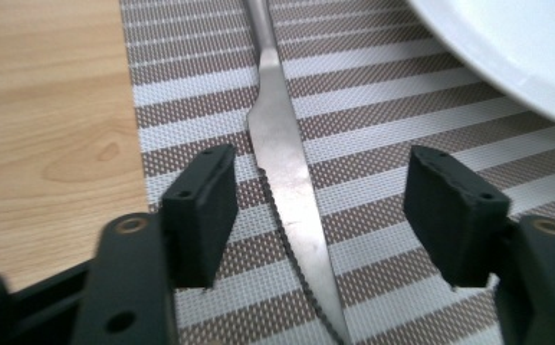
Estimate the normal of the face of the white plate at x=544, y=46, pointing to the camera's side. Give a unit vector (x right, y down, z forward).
(0.02, -0.40, -0.92)
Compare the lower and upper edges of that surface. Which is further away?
the upper edge
